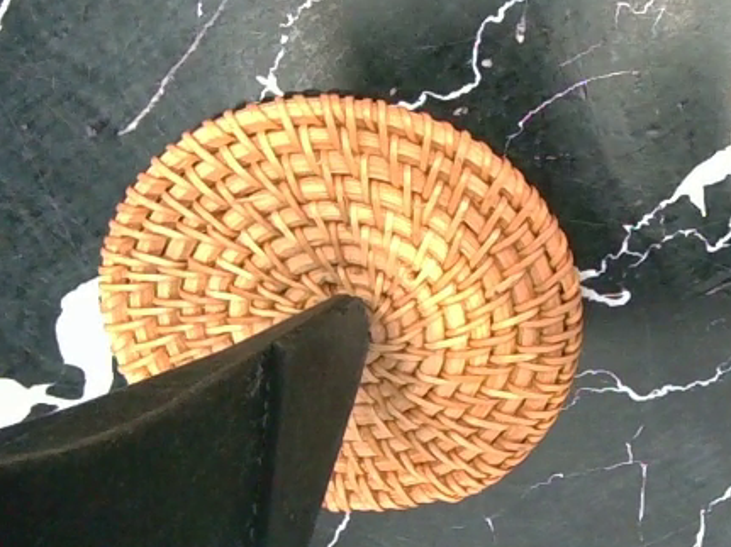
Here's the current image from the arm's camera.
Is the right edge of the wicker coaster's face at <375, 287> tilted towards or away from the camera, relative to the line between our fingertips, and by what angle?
5 deg away from the camera

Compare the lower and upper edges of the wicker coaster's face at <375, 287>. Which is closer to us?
the upper edge

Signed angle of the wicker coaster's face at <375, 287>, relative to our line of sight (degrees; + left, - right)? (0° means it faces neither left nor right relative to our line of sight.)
11

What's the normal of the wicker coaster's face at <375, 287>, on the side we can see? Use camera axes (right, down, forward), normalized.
(-0.19, 0.30, -0.93)

